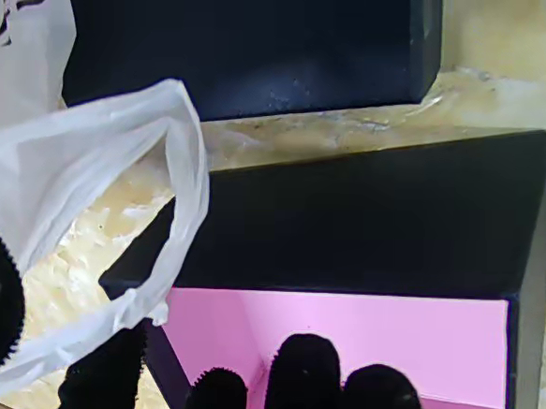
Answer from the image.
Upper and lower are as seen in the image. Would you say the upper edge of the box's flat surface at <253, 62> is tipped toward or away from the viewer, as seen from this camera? Toward the viewer
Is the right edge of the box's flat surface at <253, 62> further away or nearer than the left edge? Nearer
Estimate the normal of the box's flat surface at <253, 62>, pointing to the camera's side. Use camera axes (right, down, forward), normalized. [-0.37, 0.50, -0.79]
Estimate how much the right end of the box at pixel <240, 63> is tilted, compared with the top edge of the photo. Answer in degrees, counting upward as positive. -3
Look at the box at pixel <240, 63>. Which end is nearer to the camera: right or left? The right end
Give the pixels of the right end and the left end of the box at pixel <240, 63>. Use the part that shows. <436, 74> and <62, 54>
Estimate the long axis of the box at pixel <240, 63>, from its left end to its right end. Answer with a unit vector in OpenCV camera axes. [0.93, 0.21, -0.30]
